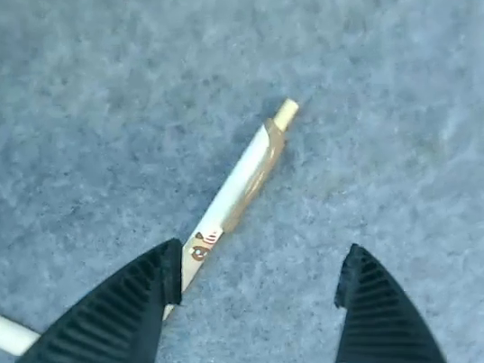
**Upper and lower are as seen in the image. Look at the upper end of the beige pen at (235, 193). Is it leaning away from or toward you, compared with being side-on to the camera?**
toward

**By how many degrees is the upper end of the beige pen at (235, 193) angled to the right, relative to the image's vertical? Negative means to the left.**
33

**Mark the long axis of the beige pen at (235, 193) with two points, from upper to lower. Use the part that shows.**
(295, 102) and (174, 285)

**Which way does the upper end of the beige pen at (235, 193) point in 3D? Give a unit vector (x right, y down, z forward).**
(0.54, -0.82, -0.19)

